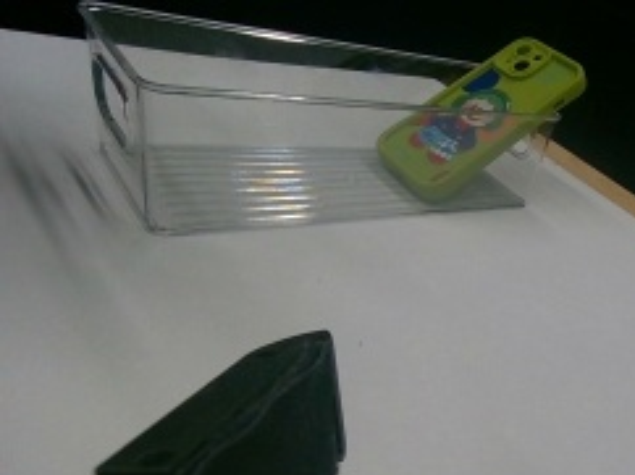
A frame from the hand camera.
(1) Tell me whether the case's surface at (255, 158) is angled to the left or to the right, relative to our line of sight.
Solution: to the right
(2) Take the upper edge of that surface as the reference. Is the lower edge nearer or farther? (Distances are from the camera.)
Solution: farther
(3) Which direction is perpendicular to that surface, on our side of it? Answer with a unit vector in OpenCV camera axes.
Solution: [0.39, 0.67, -0.63]
